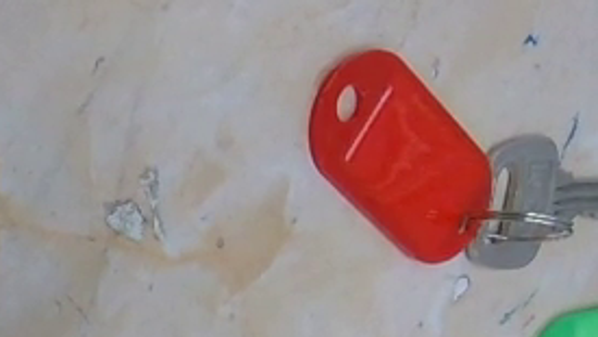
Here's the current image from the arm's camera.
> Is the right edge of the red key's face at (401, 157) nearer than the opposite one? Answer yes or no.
no
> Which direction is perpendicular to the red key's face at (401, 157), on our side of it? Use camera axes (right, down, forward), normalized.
(0.66, 0.05, -0.75)
